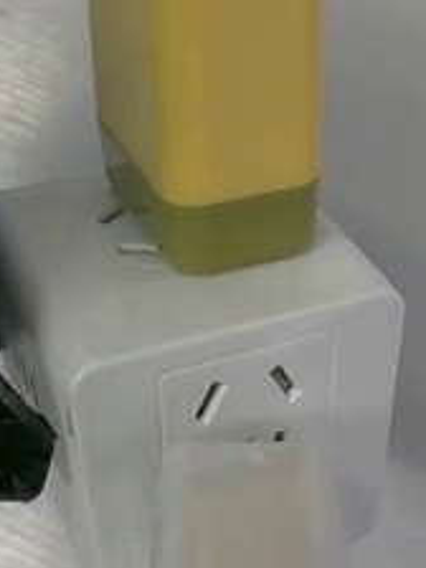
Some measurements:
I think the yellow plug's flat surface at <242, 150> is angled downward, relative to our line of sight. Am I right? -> yep
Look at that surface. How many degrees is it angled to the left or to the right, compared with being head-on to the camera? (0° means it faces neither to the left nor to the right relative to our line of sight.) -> right by 18 deg
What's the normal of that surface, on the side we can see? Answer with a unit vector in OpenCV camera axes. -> (0.27, 0.46, -0.85)
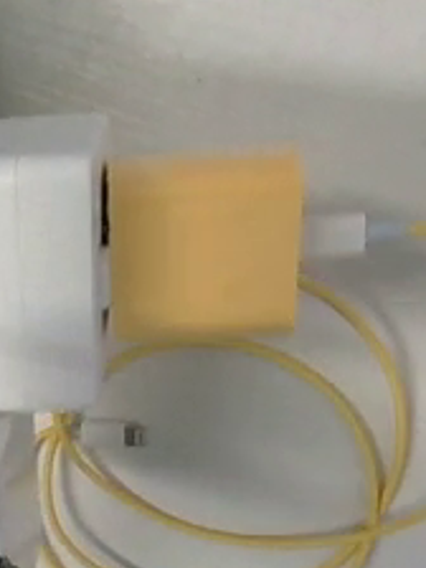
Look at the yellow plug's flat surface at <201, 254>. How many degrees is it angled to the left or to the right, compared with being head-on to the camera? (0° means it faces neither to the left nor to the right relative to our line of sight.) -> right by 3 deg
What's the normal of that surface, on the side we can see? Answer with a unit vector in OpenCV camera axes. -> (0.06, 0.14, -0.99)
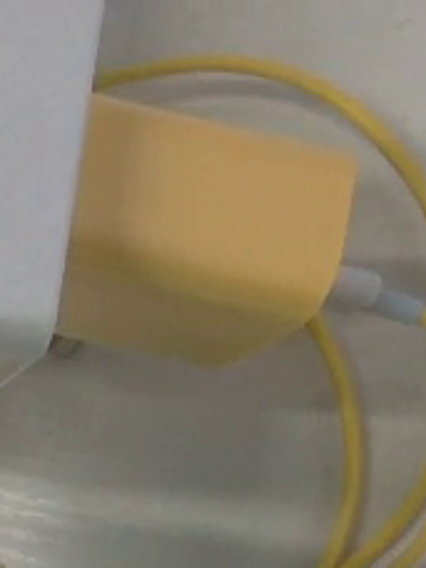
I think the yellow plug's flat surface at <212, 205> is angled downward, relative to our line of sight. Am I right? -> nope
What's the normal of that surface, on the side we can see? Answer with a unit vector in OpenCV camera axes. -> (0.25, -0.29, -0.92)
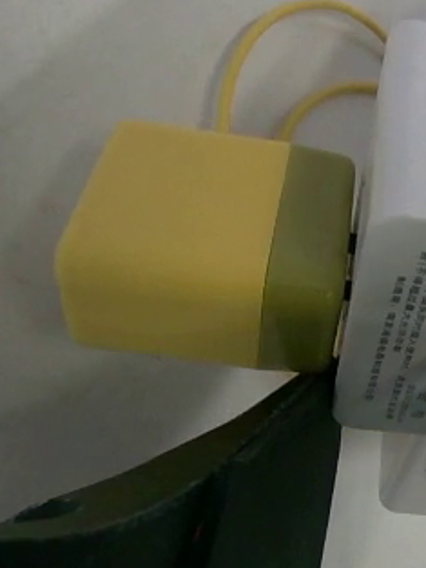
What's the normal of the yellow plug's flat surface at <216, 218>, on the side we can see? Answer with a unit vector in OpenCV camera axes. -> (0.01, -0.59, -0.81)
